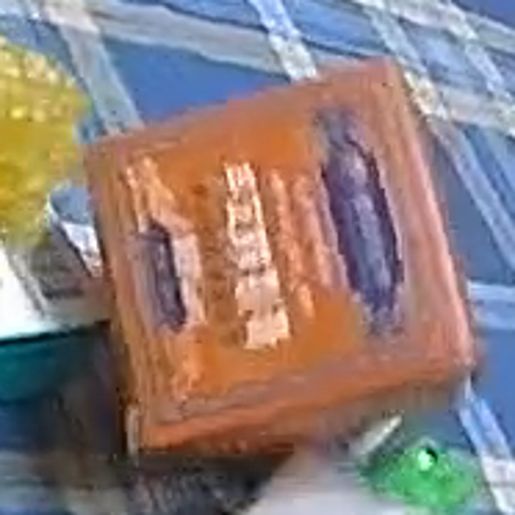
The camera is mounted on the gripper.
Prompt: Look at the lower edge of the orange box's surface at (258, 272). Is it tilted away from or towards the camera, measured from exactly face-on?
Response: towards

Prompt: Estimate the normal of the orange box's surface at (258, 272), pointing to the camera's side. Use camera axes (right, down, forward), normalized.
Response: x=-0.06, y=-0.40, z=-0.91

